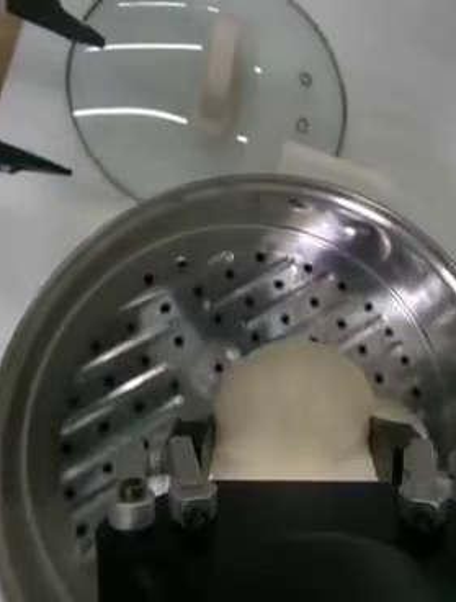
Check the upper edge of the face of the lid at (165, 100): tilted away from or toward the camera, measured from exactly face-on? away from the camera
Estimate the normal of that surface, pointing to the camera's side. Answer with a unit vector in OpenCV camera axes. x=0.13, y=-0.19, z=-0.97
